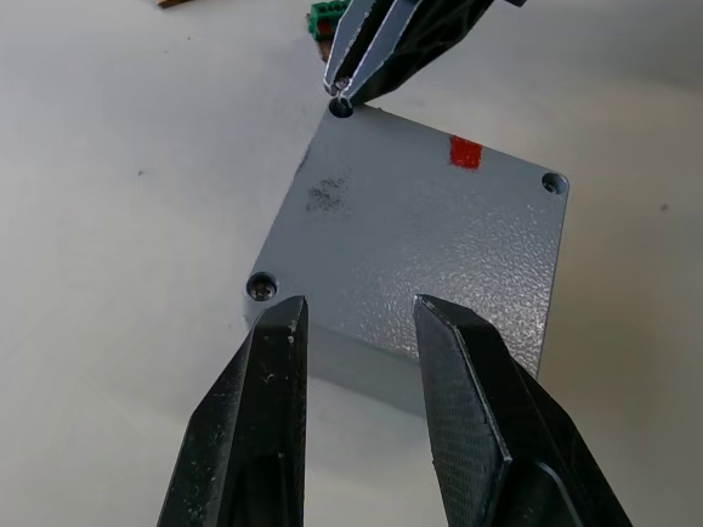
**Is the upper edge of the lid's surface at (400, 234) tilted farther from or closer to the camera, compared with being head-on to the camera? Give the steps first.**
Normal (right, down, forward): [0.17, -0.40, -0.90]
Result: farther from the camera

